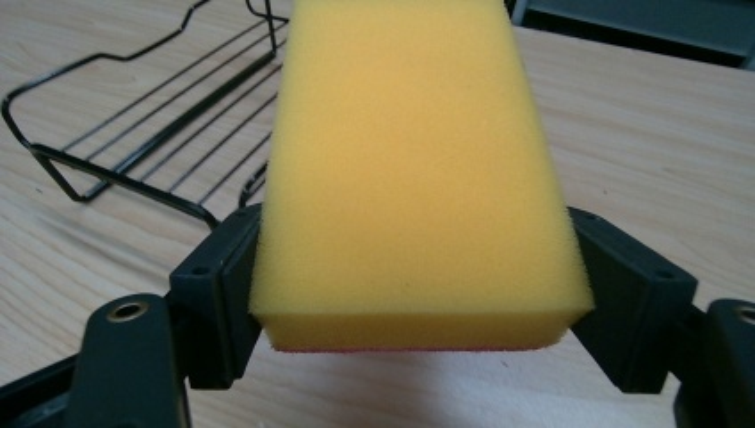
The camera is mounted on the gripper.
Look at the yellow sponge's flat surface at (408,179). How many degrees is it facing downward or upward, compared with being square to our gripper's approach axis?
44° up.

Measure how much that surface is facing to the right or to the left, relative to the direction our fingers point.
2° right.

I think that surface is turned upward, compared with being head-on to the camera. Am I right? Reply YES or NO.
YES

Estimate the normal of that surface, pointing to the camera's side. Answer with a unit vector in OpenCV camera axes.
x=0.03, y=-0.46, z=-0.89

